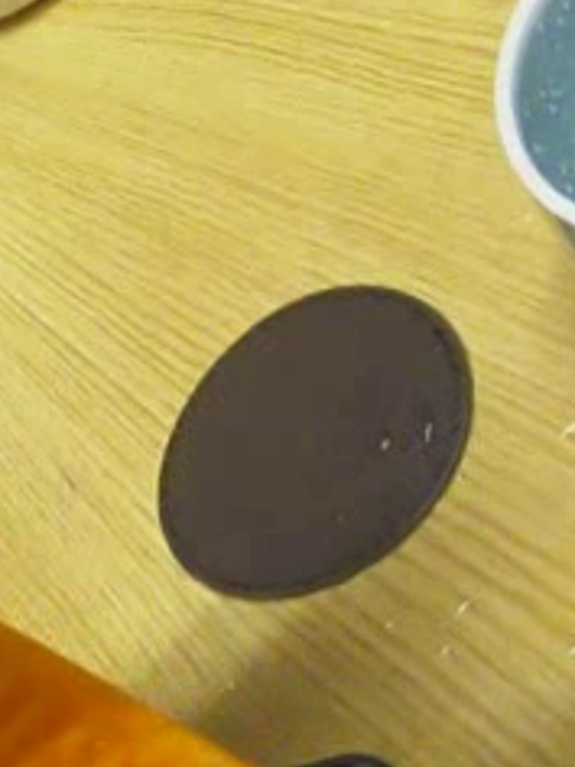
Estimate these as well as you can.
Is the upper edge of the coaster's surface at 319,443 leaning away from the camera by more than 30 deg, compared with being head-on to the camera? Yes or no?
no

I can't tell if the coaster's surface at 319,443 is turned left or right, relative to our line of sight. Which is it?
left

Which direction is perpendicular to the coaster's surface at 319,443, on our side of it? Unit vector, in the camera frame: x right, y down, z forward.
(-0.47, -0.37, -0.80)

